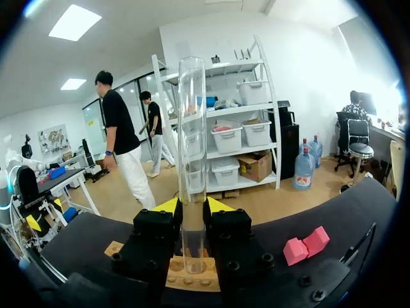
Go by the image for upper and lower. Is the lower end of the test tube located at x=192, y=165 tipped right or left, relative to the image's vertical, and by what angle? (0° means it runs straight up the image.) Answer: Right by 1 degree.
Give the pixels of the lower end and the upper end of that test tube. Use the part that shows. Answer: x=194, y=273 and x=192, y=57
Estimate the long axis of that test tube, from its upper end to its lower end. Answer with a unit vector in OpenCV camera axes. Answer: (0.00, 1.00, 0.06)
